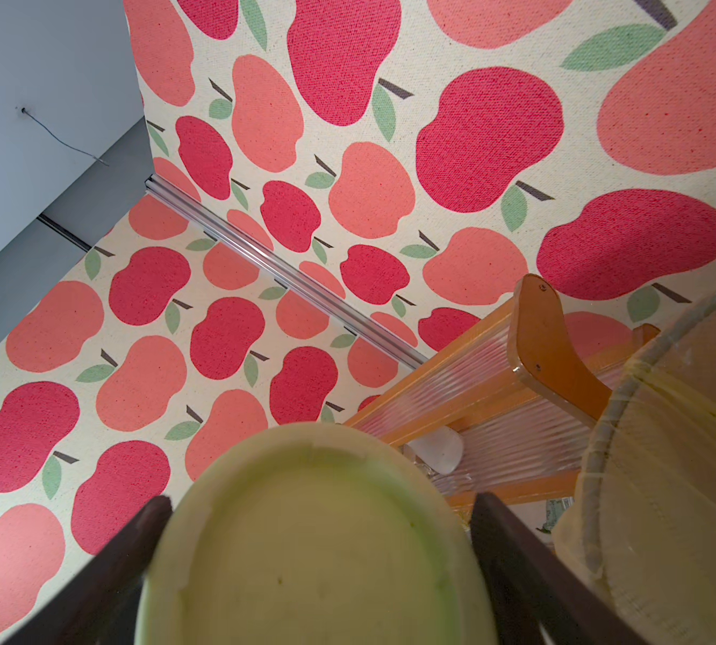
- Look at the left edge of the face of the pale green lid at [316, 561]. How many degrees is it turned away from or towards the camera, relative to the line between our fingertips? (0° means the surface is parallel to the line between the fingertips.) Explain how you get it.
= Normal (right, down, forward): (0.20, -0.53, -0.83)
Line between the fingertips: (0.99, 0.01, 0.11)
Result: Towards by 6 deg
